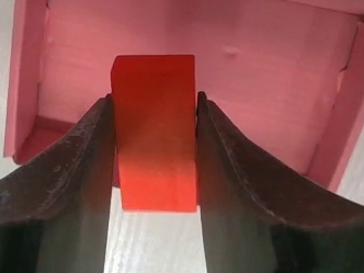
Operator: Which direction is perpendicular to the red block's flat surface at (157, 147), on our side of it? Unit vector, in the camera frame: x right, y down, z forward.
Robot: [-0.02, 0.40, -0.92]
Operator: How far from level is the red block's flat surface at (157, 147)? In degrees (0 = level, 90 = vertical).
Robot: 6°
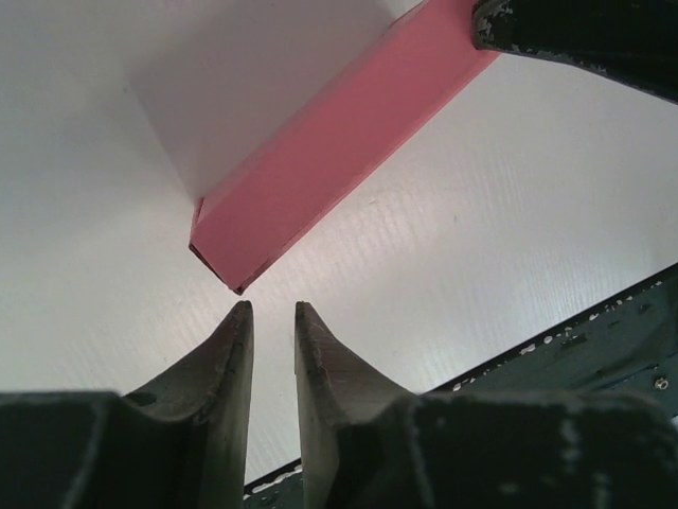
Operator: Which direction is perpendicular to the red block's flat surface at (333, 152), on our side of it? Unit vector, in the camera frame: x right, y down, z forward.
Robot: [0.15, 0.10, -0.98]
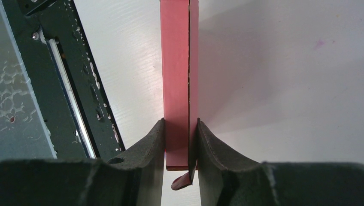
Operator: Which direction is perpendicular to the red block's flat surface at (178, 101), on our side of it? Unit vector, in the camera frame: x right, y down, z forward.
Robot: [-0.26, 0.10, -0.96]
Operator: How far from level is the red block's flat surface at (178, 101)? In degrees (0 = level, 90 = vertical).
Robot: 1°
